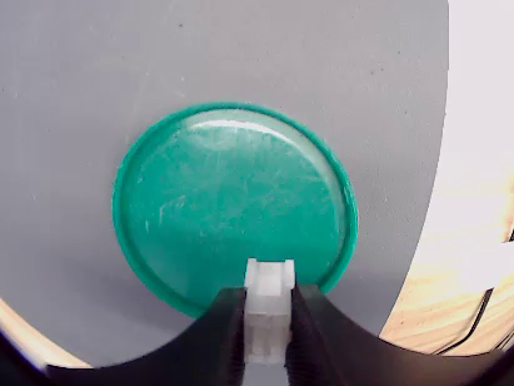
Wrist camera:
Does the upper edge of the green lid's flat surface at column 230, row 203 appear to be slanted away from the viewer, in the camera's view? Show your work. Normal (right, down, forward): x=-0.03, y=0.25, z=-0.97
Result: No.
